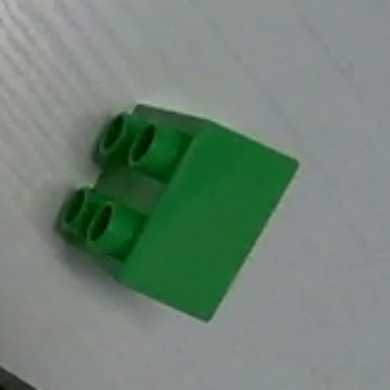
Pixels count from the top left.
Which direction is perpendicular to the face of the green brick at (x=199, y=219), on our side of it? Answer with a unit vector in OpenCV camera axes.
[0.37, 0.19, -0.91]
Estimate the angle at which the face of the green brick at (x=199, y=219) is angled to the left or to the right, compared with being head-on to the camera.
23 deg right.
